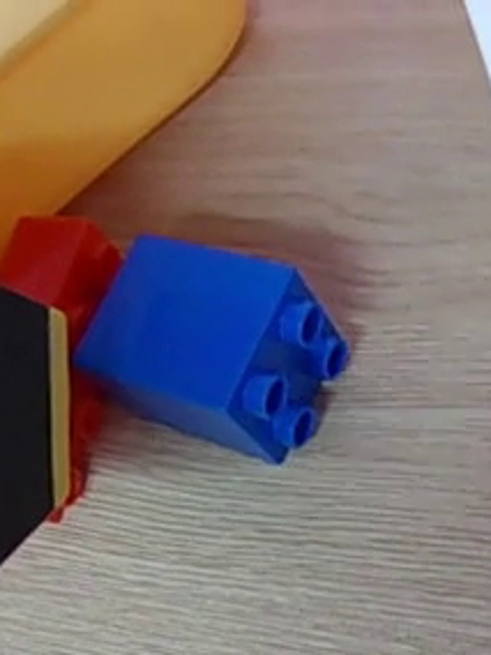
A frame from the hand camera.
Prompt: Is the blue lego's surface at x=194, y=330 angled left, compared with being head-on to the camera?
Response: Yep

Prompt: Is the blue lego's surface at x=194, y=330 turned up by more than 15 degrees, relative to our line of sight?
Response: Yep

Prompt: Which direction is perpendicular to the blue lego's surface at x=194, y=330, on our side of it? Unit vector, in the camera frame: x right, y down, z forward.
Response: (-0.37, -0.44, -0.82)

